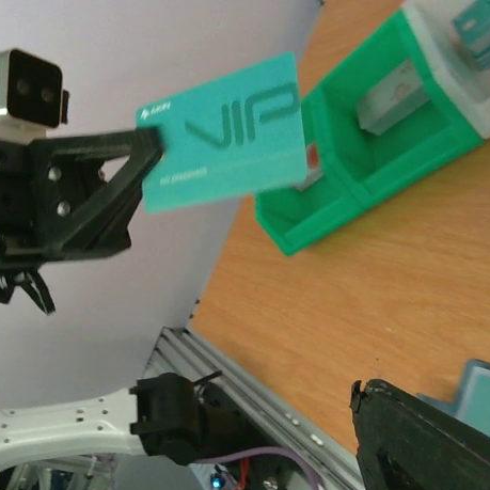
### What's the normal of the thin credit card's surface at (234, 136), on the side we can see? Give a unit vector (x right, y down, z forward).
x=-0.36, y=0.04, z=-0.93

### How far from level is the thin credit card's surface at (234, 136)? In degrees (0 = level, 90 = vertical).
40°

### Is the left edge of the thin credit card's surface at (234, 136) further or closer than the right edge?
further

